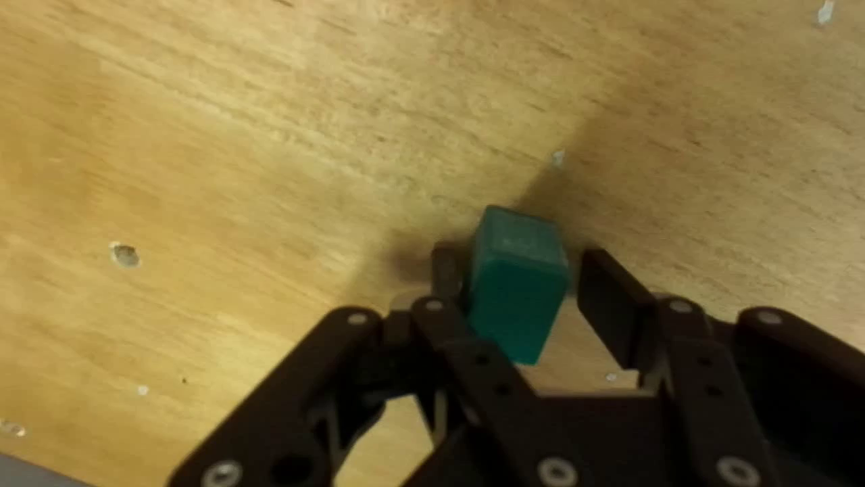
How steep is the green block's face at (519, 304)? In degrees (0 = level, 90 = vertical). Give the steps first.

Normal (right, down, forward): [-0.09, 0.43, -0.90]
Up: [-0.12, 0.46, -0.88]
Result: 3 deg.

